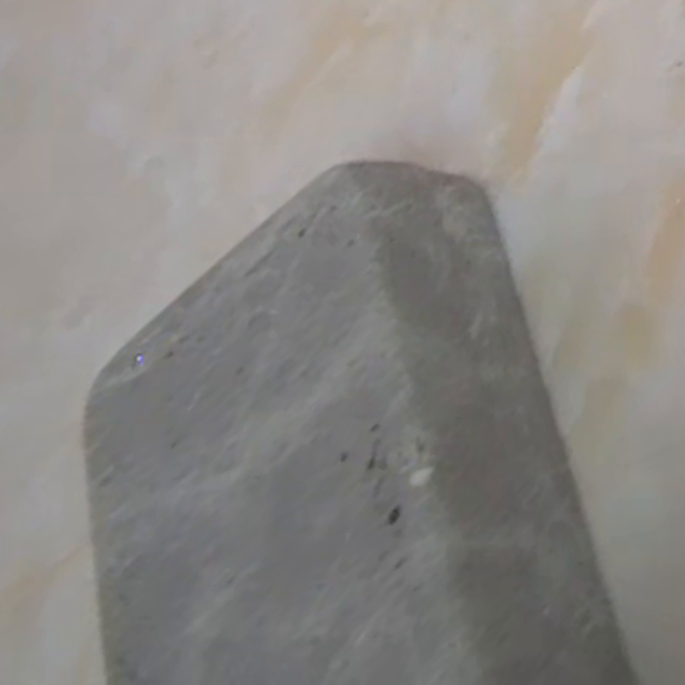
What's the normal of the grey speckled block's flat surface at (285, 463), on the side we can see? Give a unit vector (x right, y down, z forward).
[-0.76, -0.10, -0.64]
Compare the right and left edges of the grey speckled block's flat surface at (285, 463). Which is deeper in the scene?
The left edge
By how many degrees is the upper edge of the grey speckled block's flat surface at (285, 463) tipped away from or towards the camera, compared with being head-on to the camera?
5 degrees away from the camera
